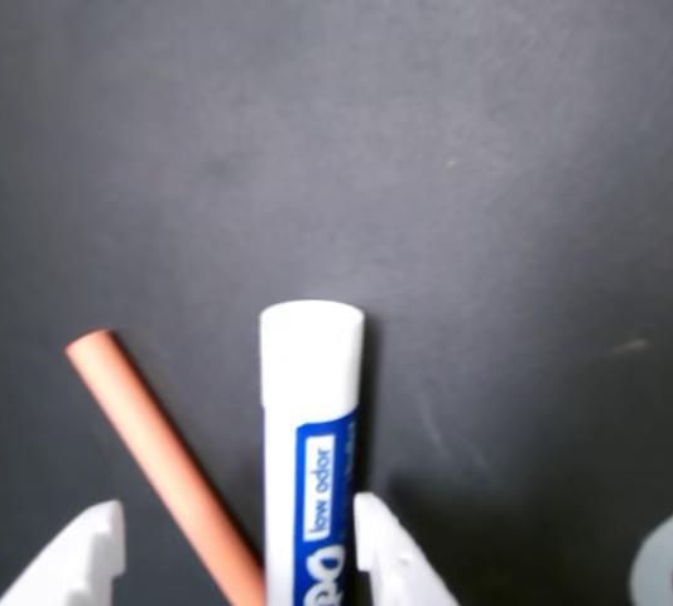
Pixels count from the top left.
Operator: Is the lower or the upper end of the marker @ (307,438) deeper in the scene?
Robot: The lower end
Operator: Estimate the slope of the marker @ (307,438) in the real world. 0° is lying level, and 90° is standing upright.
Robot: 0 deg
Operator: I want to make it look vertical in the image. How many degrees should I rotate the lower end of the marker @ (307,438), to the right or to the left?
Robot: Turn it 1 deg to the left
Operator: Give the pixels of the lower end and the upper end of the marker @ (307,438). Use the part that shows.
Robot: (310,605) and (305,300)
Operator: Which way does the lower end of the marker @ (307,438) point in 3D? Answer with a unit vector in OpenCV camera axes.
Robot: (0.00, 0.97, 0.23)
